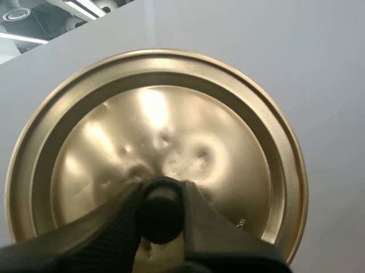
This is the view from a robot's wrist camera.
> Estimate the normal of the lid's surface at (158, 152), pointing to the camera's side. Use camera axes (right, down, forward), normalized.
x=0.01, y=-0.03, z=-1.00
